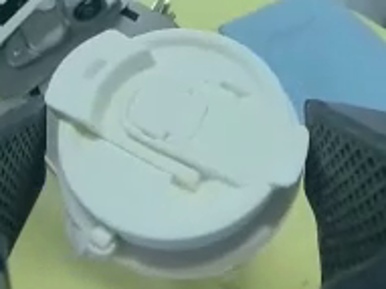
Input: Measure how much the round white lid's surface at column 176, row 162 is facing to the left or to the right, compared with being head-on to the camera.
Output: To the left by 3 deg.
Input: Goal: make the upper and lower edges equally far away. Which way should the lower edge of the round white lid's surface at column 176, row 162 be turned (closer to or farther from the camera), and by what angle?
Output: Turn it farther from the camera by 13 deg.
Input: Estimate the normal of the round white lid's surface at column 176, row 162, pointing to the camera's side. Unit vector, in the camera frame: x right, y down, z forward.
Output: (-0.02, -0.28, -0.96)
